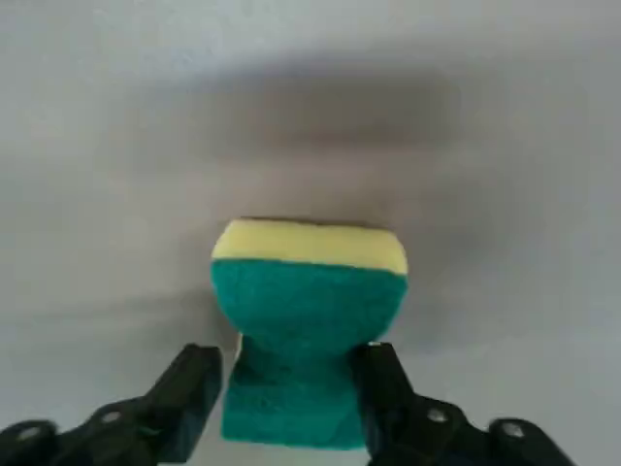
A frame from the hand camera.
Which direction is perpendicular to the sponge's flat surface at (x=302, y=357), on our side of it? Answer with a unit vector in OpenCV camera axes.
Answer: x=-0.06, y=0.47, z=-0.88
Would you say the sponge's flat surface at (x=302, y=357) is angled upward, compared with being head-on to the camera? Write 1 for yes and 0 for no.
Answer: 0
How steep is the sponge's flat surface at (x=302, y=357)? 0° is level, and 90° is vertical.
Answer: 1 degree
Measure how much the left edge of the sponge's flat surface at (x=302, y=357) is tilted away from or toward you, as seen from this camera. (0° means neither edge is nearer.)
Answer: away by 6 degrees
